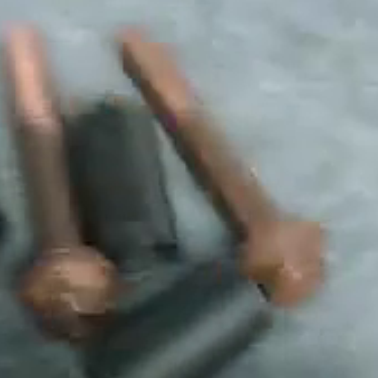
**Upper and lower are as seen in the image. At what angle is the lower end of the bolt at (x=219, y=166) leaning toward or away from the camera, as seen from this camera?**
36° toward

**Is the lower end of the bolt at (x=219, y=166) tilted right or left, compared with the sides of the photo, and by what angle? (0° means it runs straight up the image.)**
35° right

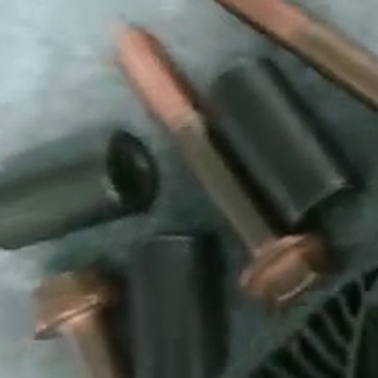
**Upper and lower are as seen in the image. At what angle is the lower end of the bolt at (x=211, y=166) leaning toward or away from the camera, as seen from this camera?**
32° toward

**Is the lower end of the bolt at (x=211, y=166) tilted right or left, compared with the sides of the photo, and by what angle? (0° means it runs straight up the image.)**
33° right

